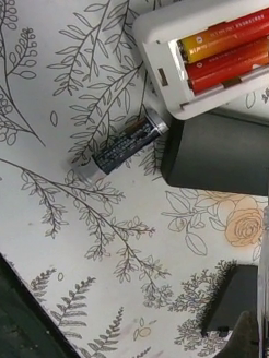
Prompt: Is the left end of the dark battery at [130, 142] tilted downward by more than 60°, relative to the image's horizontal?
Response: Nope

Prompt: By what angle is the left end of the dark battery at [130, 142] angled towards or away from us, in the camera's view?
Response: 5° away

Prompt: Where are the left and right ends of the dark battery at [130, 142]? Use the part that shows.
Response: [98, 166] and [161, 117]

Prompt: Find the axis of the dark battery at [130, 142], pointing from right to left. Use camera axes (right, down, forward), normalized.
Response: (-0.77, 0.62, 0.14)

